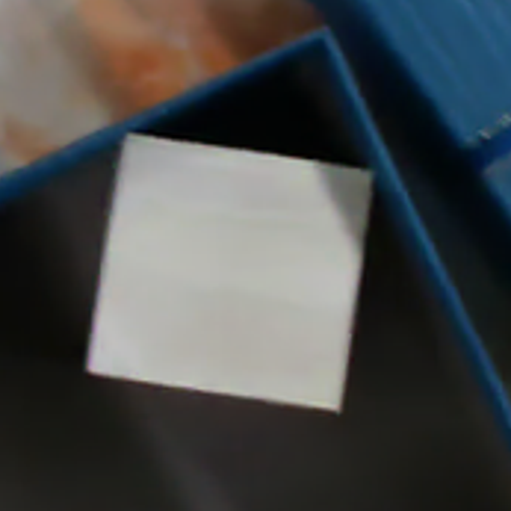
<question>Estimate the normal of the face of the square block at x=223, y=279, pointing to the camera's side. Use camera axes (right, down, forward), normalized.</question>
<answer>x=0.11, y=-0.03, z=-0.99</answer>
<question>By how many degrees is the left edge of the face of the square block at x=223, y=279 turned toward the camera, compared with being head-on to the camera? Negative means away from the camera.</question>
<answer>5</answer>
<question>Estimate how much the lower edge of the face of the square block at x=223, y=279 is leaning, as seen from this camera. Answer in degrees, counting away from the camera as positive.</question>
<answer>-1</answer>
